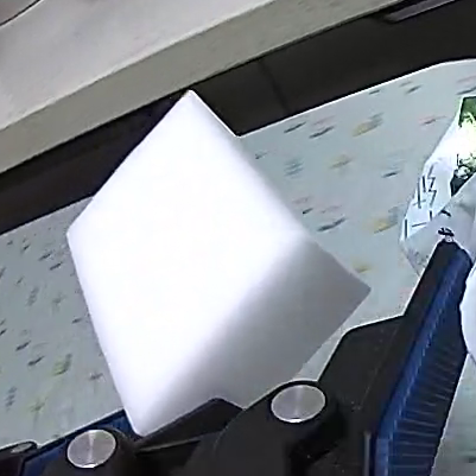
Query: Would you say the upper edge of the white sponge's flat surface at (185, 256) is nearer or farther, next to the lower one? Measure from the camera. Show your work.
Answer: Normal (right, down, forward): x=-0.61, y=-0.49, z=-0.62
Result: Farther.
